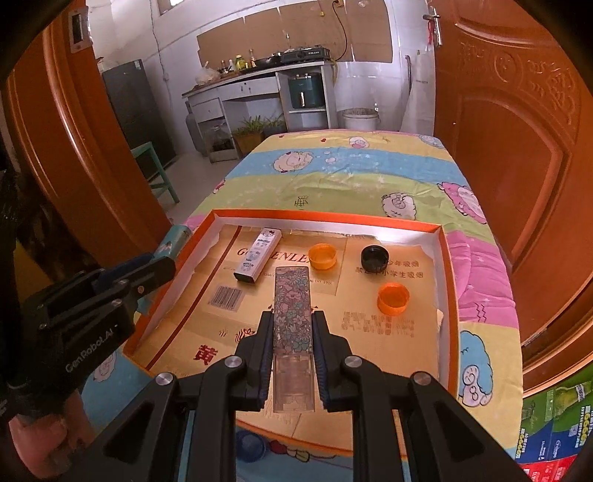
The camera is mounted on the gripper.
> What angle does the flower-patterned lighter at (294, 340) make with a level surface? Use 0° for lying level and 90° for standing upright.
10°
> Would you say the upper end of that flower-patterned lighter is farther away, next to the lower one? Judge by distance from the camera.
yes
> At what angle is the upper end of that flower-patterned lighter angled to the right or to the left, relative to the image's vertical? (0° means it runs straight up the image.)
0°
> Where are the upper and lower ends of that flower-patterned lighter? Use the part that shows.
(294, 266) and (294, 414)
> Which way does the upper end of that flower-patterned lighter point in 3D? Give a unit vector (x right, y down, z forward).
(-0.01, -0.81, 0.59)
